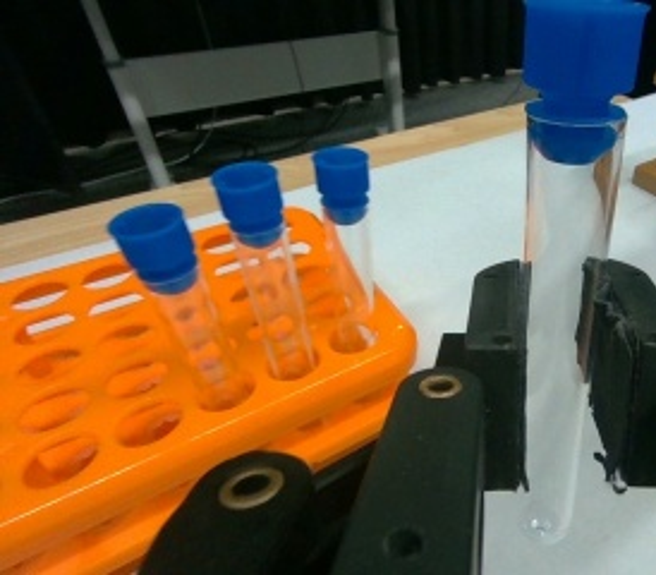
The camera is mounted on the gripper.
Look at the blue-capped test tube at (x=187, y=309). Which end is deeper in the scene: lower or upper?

the lower end

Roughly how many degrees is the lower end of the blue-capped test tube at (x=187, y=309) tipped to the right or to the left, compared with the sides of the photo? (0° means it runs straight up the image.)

24 degrees to the right

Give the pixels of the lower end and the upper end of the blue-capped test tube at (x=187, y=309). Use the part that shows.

(x=232, y=406) and (x=140, y=205)

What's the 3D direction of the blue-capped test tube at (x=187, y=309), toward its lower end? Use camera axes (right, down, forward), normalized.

(0.13, 0.73, 0.67)

